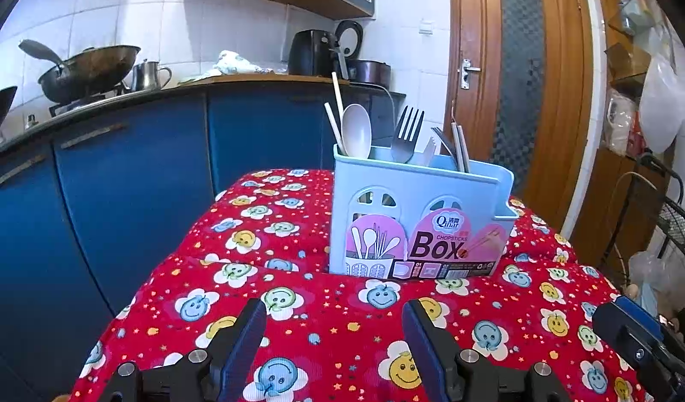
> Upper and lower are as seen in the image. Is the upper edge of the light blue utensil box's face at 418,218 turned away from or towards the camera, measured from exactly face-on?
Towards.
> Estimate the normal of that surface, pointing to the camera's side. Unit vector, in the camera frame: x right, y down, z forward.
(0.01, 0.38, -0.93)
